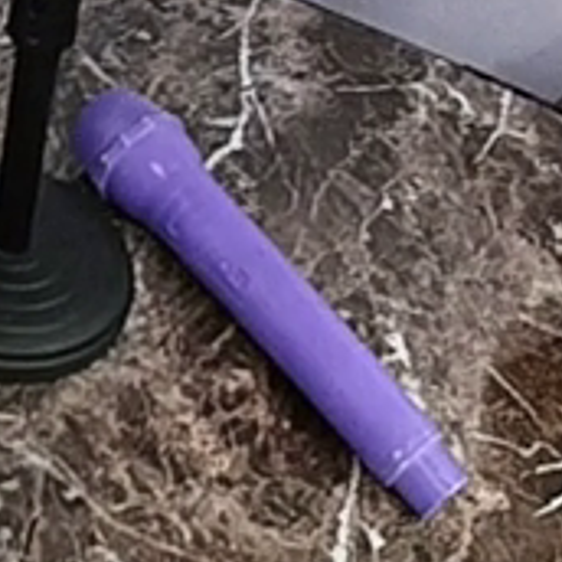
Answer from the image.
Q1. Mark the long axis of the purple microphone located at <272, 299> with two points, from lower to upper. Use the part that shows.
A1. <448, 501> and <89, 103>

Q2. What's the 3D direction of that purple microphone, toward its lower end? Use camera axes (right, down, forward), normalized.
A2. [0.66, 0.71, -0.26]

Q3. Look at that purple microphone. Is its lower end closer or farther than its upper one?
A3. closer

